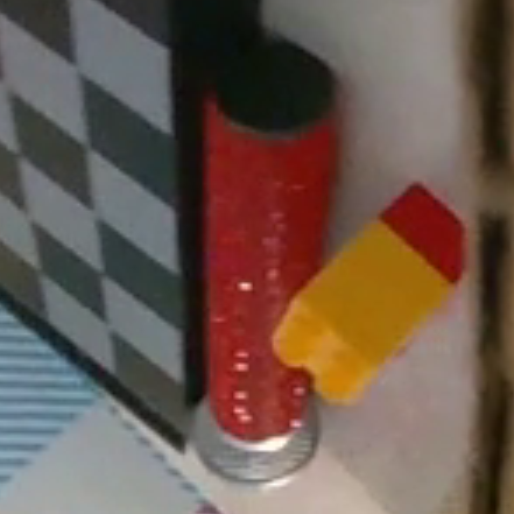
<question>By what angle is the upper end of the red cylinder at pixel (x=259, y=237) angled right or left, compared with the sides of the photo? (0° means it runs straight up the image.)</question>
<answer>6° right</answer>
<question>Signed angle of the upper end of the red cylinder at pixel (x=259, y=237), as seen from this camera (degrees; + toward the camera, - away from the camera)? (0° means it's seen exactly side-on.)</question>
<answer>53</answer>
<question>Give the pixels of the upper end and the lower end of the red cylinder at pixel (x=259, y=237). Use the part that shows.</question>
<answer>(x=280, y=40) and (x=238, y=441)</answer>
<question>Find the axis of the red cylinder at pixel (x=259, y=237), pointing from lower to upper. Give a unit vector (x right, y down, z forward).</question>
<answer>[0.06, -0.61, -0.79]</answer>
